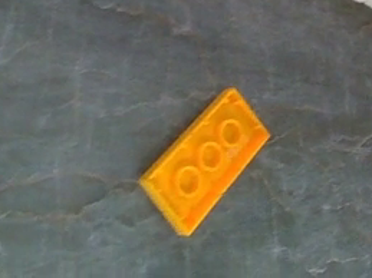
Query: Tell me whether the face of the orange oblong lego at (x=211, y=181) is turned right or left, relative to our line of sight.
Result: Right
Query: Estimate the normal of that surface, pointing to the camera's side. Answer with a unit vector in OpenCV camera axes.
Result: x=0.45, y=-0.08, z=-0.89
